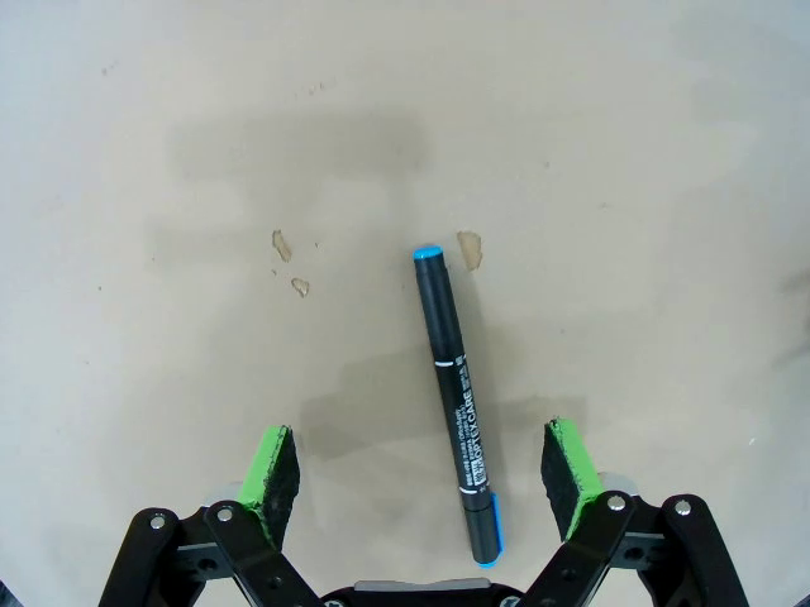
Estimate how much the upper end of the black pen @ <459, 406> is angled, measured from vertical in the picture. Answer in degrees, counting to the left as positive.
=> 12
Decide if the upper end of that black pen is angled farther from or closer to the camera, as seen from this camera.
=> closer to the camera
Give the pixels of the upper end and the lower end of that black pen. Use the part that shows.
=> <424, 246> and <491, 566>
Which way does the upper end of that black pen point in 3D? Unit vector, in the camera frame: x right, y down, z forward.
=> (-0.23, -0.94, -0.25)
